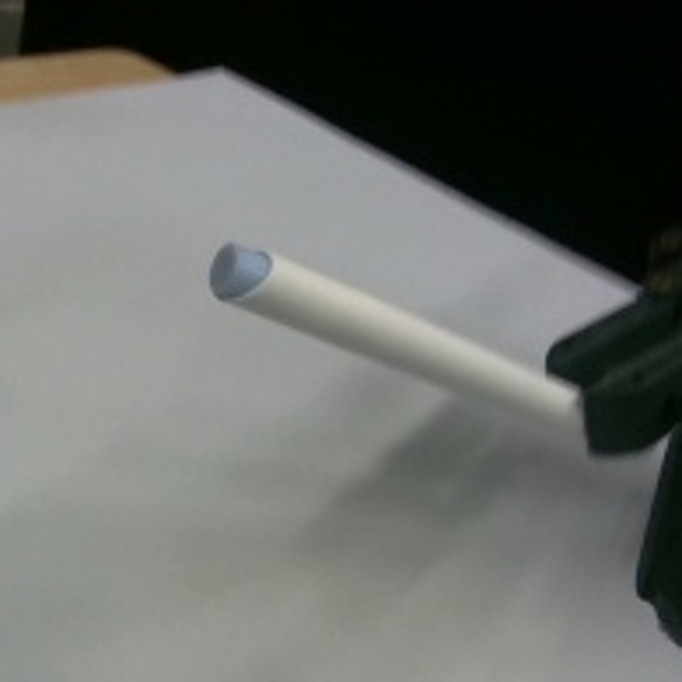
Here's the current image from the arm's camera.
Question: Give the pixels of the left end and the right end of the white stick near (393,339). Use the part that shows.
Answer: (212,265) and (591,420)

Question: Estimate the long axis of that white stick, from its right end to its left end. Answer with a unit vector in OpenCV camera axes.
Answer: [-0.75, -0.30, -0.59]

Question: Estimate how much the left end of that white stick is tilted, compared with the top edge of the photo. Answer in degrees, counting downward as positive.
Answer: -22

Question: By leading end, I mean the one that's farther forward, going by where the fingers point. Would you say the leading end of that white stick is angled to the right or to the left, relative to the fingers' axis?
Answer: right

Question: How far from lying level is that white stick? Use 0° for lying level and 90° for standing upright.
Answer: 15°

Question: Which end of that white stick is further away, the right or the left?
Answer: right

